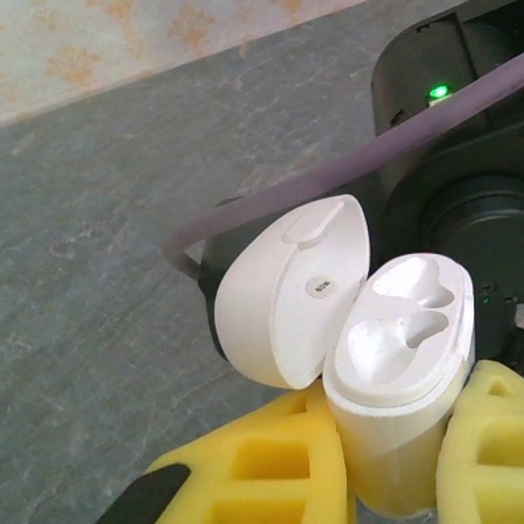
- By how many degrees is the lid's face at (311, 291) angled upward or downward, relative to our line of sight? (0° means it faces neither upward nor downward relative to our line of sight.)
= 3° upward
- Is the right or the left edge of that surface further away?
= The right edge
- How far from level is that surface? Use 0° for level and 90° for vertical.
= 72°
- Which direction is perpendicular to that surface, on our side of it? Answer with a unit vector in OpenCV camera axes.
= x=0.82, y=-0.04, z=-0.57
